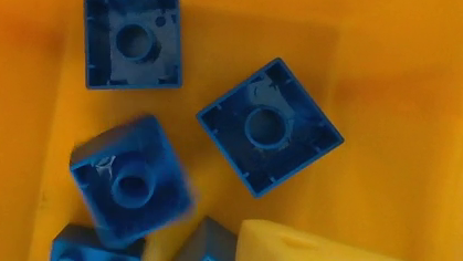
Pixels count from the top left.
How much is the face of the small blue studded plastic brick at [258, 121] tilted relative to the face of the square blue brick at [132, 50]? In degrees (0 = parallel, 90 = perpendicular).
4 degrees
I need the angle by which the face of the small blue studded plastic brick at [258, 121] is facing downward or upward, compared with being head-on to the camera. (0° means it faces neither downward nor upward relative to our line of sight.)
6 degrees down
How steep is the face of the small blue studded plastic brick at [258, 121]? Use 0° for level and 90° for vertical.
6 degrees
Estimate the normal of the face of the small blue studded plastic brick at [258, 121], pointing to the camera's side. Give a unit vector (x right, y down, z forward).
x=-0.01, y=0.13, z=-0.99
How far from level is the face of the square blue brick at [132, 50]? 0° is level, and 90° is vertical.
5 degrees
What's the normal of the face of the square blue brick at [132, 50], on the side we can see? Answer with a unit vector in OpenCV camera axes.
x=0.06, y=0.15, z=-0.99
